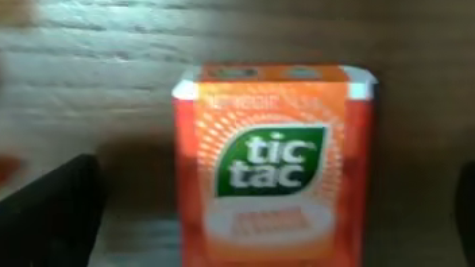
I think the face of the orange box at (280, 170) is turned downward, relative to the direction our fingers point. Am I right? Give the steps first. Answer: Normal (right, down, forward): (0.01, 0.36, -0.93)
Fingers: (0.12, -0.65, 0.75)
Result: no
